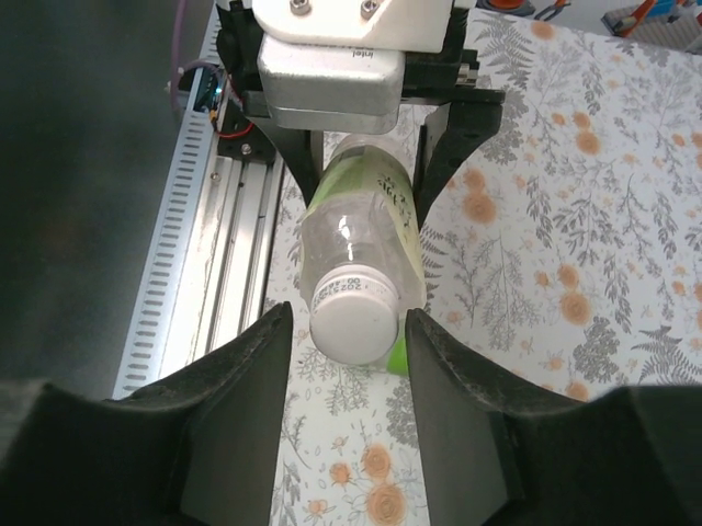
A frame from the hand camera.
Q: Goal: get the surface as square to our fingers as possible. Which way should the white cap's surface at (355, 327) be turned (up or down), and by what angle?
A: turn it down by 24 deg
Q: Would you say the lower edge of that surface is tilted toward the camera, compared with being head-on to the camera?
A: no
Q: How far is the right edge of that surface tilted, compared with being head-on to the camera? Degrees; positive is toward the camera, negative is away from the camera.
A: 0
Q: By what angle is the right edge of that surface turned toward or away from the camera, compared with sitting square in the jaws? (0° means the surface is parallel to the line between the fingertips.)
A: 0 deg
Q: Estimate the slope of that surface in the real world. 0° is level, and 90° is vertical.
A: 47 deg
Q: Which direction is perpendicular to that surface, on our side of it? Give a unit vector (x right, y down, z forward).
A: [0.00, 0.44, -0.90]
